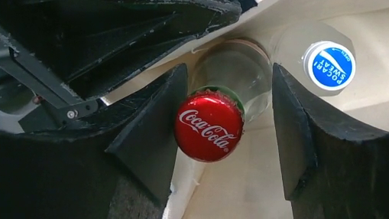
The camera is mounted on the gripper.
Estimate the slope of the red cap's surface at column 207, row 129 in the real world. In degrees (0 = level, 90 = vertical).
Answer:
4 degrees
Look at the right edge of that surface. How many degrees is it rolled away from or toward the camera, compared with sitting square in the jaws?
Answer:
1 degree toward the camera
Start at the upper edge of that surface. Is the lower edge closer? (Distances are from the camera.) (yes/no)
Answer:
no
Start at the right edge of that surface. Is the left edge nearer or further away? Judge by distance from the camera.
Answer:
further away
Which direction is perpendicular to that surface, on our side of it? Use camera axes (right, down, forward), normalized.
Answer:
x=-0.18, y=0.27, z=-0.95
